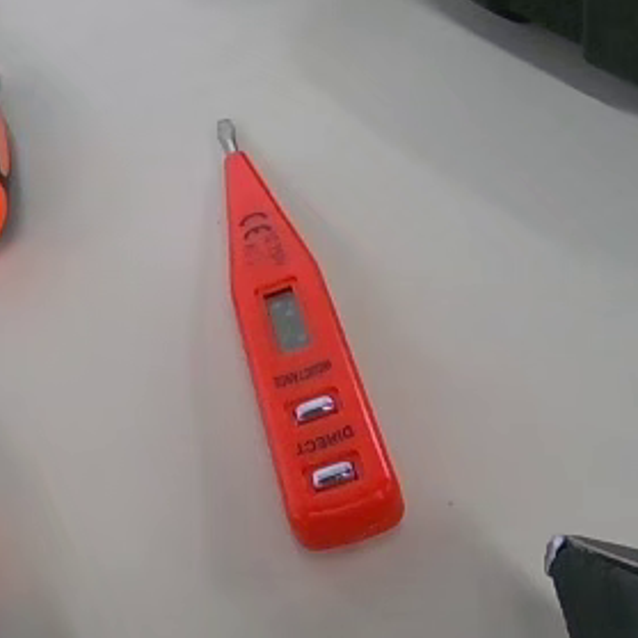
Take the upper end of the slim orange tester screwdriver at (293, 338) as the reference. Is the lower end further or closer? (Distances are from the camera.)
closer

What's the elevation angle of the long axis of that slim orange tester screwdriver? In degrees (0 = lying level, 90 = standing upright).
1°

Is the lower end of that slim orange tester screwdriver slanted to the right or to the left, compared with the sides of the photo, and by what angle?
right by 16°

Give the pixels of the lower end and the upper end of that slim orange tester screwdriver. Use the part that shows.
(352, 543) and (229, 119)

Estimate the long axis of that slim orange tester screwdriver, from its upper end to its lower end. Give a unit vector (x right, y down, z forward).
[0.22, 0.67, -0.71]

